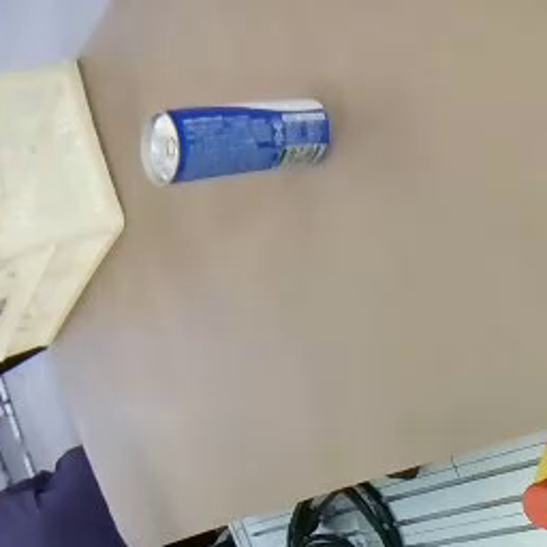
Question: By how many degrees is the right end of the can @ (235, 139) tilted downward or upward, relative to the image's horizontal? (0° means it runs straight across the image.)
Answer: 6 degrees upward

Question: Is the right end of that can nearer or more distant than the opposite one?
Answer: more distant

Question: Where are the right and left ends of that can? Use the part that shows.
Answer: (330, 131) and (141, 151)

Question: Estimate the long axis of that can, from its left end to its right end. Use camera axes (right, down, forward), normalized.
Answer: [0.85, -0.16, 0.51]

